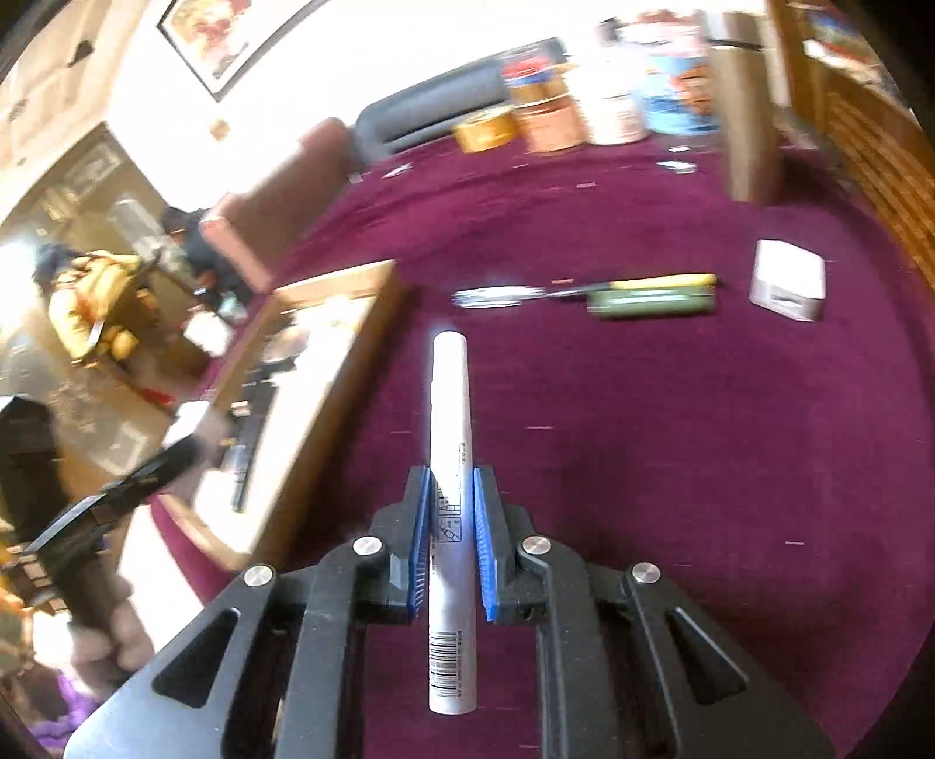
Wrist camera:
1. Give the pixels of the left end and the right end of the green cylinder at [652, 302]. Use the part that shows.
[587, 307] and [716, 300]
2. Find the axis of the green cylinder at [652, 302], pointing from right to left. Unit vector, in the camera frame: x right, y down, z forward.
(-0.89, 0.03, 0.45)
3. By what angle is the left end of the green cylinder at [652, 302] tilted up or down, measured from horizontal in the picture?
down by 3°
